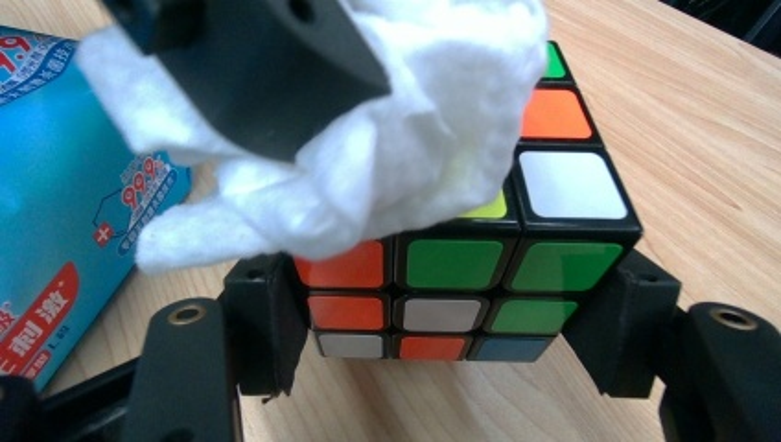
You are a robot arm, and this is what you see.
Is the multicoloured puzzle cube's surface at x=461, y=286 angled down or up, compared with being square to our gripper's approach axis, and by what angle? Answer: down by 31°
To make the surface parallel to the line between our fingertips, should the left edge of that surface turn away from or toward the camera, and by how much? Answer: turn it toward the camera by 2°
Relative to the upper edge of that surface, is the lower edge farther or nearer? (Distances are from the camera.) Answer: farther
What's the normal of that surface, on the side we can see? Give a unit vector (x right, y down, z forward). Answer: [-0.03, 0.75, -0.66]
